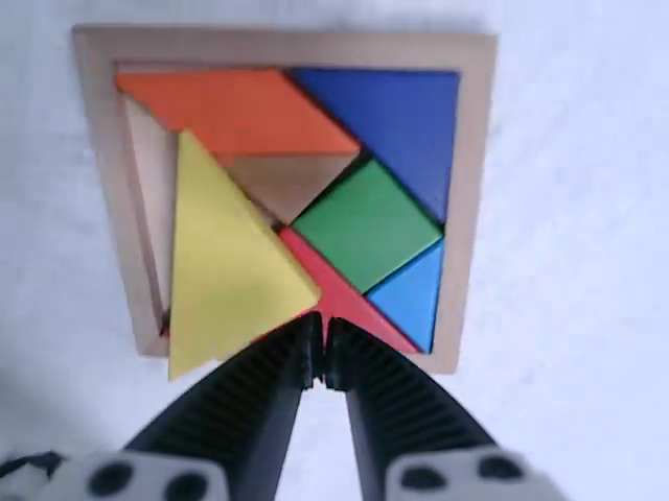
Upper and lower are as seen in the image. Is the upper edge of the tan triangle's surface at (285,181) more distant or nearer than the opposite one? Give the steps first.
Normal (right, down, forward): [-0.10, 0.42, -0.90]
Result: nearer
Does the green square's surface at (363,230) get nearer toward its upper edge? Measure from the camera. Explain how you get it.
Normal (right, down, forward): [-0.09, 0.41, -0.91]
Result: yes
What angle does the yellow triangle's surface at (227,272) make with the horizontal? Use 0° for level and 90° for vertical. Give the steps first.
Normal (right, down, forward): [-0.13, 0.40, -0.91]
Up: [-0.11, 0.44, -0.89]
Result: 3°
